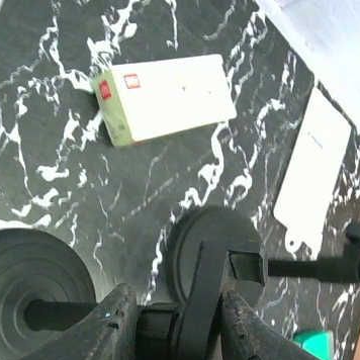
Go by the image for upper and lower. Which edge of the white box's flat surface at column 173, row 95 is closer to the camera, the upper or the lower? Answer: the lower edge
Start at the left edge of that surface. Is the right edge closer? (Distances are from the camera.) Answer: nope
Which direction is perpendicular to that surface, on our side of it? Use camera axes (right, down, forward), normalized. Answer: x=0.60, y=-0.15, z=-0.79
